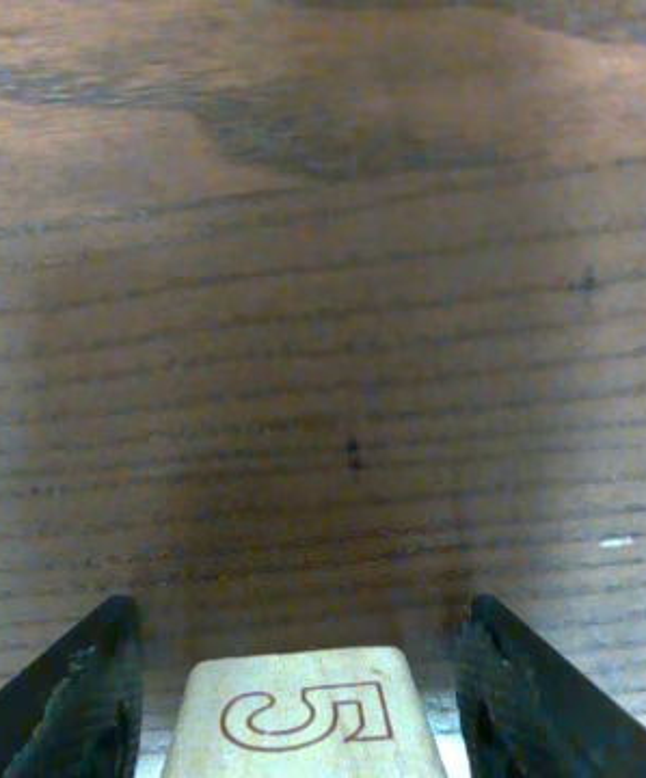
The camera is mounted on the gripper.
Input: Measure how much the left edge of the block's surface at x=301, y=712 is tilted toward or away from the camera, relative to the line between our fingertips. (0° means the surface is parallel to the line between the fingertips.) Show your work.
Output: Normal (right, down, forward): (-0.03, -0.99, -0.16)
Line between the fingertips: (1.00, 0.01, 0.04)
Result: away by 3 degrees
